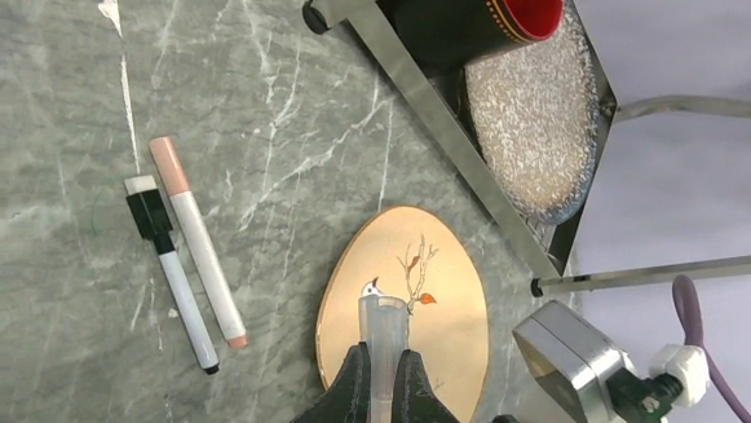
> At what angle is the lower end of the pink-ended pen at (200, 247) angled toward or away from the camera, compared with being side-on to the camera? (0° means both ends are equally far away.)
Away by 1°.
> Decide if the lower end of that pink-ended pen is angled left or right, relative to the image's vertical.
Right.
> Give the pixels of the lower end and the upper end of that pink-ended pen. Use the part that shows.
(240, 347) and (157, 138)
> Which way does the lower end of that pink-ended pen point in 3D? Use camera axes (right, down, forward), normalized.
x=0.29, y=0.95, z=0.06
